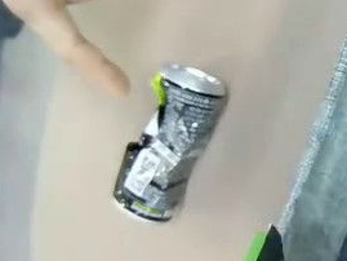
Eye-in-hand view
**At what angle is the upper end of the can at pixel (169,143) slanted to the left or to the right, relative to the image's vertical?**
22 degrees right.

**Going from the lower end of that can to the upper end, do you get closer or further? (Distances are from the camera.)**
Closer.

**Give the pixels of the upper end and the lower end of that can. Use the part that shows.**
(201,70) and (141,218)

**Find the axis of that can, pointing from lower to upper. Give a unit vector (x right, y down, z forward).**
[0.38, -0.88, -0.27]

